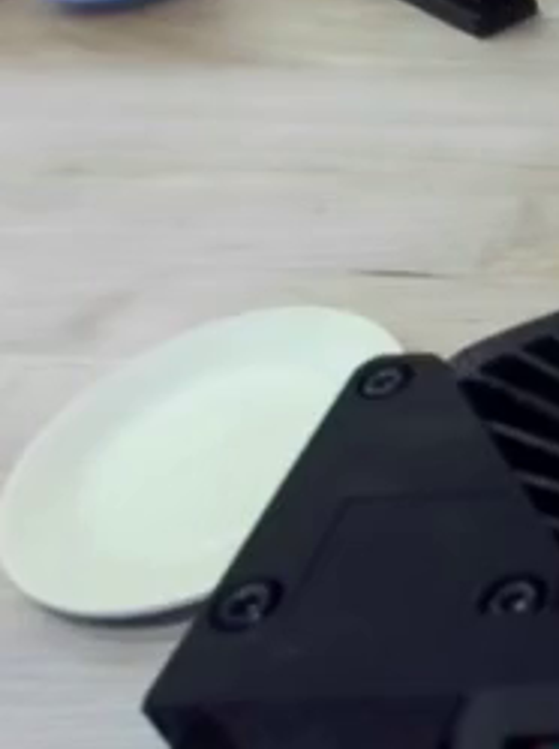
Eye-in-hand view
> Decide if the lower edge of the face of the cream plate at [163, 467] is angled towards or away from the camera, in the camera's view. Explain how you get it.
Normal (right, down, forward): (-0.37, -0.67, -0.65)
Result: Towards
